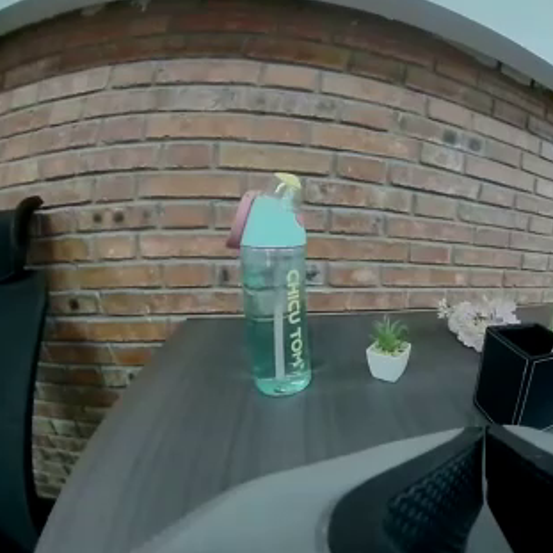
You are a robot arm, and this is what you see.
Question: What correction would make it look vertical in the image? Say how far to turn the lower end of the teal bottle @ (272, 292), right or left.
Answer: turn it 4 degrees left

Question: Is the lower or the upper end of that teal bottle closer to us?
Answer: upper

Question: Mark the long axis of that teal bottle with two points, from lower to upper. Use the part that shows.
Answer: (285, 394) and (272, 189)

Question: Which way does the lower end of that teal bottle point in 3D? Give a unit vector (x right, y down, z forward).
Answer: x=0.04, y=0.98, z=0.21

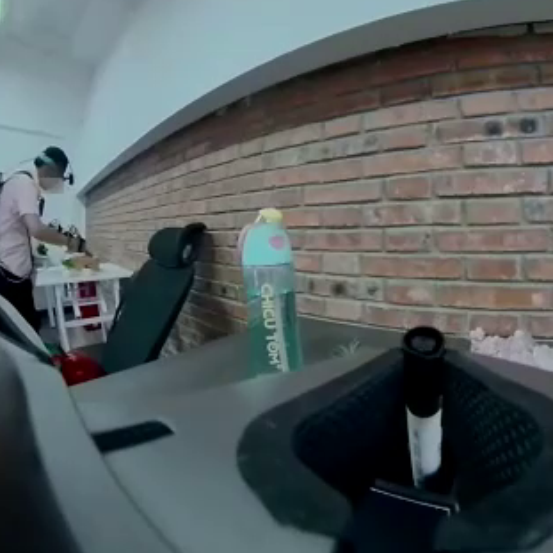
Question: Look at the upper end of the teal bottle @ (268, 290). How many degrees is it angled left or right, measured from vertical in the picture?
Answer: 5 degrees left

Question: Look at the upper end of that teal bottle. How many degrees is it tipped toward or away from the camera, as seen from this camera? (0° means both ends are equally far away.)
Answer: 9 degrees toward

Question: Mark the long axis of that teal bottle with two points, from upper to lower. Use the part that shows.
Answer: (264, 208) and (278, 373)

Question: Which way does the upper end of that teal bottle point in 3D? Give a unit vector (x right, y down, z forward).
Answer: x=-0.07, y=-0.99, z=-0.10

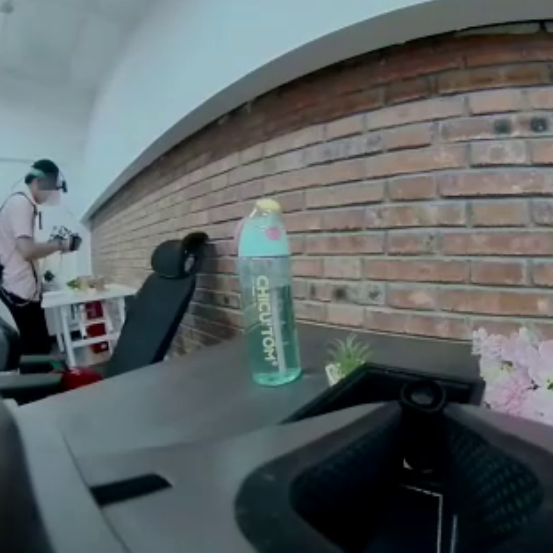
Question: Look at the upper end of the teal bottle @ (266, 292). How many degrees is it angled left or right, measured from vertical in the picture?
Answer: 5 degrees left

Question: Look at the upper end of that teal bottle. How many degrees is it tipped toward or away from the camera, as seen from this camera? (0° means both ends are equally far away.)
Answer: 7 degrees toward

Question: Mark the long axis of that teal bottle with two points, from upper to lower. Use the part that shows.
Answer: (262, 199) and (280, 384)

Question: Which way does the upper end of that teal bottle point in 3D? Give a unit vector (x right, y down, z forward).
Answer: x=-0.08, y=-1.00, z=-0.05

